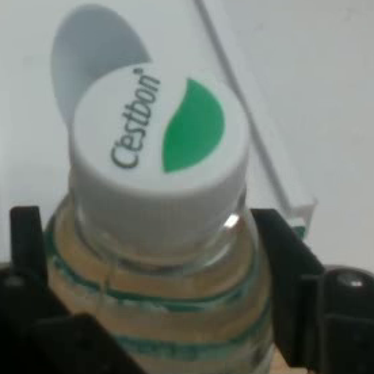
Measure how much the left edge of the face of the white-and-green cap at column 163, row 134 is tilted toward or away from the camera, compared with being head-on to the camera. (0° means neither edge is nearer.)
toward by 4 deg
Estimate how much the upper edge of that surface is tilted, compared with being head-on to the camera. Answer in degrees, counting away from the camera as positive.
40
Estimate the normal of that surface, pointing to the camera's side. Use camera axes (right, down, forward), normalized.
x=0.08, y=-0.60, z=-0.80
